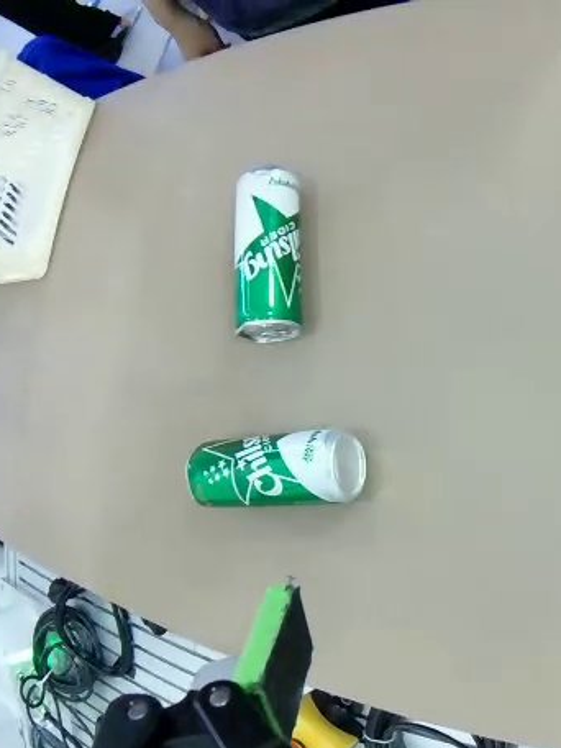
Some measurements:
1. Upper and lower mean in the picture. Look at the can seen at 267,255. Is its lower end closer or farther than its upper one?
closer
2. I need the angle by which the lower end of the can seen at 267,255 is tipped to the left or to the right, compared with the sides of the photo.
1° right
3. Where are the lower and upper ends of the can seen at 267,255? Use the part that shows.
271,342 and 267,168
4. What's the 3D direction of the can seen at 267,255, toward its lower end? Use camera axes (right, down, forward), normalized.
(0.07, 0.98, -0.18)
